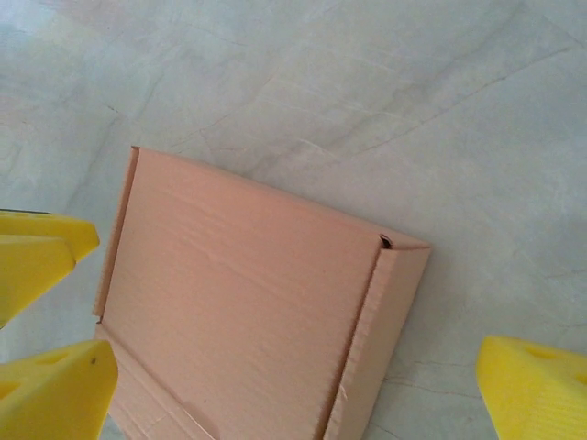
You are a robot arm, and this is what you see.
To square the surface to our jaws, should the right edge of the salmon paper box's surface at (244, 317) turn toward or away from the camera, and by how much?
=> Turn it away from the camera by 33 degrees.
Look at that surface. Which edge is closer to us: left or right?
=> Right.
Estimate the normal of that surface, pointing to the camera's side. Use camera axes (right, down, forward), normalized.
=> [-0.55, -0.07, -0.83]
